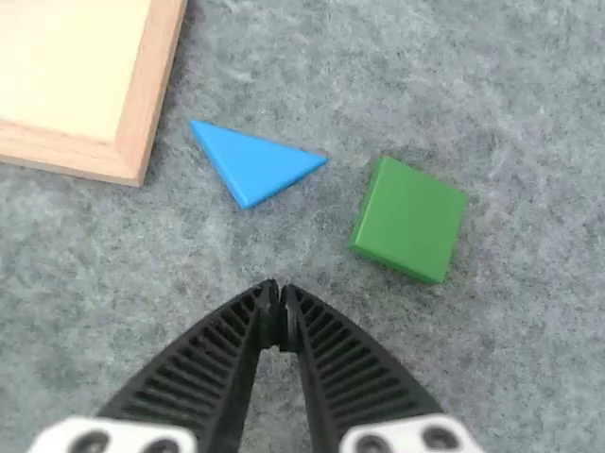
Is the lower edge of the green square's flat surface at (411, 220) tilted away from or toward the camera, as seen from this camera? toward the camera
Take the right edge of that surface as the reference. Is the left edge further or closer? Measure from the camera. closer
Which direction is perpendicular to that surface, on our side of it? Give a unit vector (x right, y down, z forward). x=0.21, y=-0.18, z=-0.96
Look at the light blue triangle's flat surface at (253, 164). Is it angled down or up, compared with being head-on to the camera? up
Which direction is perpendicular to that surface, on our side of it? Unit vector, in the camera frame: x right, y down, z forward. x=0.23, y=-0.20, z=-0.95
